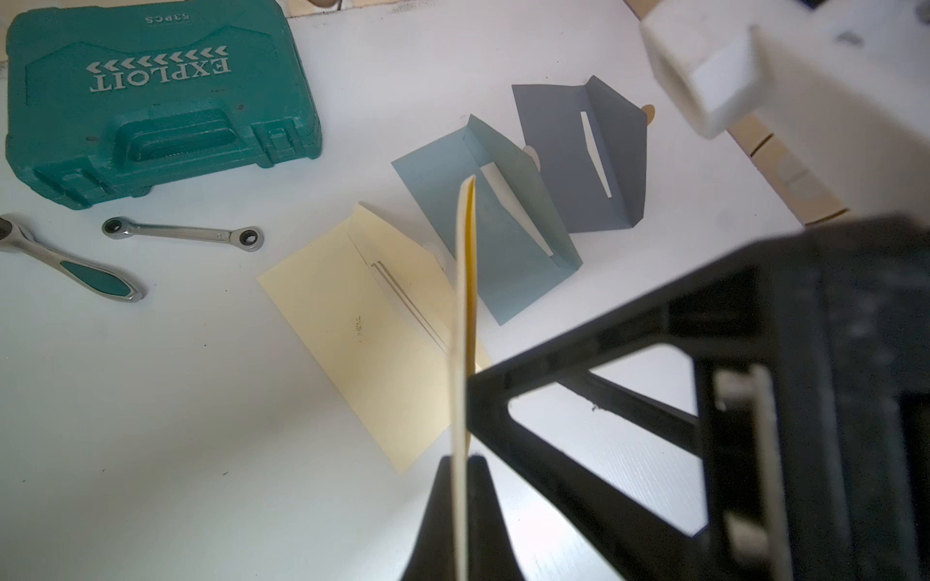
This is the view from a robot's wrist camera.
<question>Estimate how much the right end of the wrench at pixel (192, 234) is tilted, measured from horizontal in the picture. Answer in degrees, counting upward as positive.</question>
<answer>-5</answer>
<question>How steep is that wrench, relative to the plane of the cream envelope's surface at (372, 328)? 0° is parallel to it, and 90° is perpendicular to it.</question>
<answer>1°</answer>
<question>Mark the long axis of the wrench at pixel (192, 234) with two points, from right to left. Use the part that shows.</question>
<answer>(263, 240) and (101, 226)</answer>
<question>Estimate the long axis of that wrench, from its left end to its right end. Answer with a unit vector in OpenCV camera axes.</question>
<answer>[0.99, 0.07, 0.14]</answer>
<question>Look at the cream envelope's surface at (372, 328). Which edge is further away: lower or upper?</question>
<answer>upper</answer>
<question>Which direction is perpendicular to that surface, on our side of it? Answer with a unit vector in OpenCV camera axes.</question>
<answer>[0.14, -0.34, -0.93]</answer>
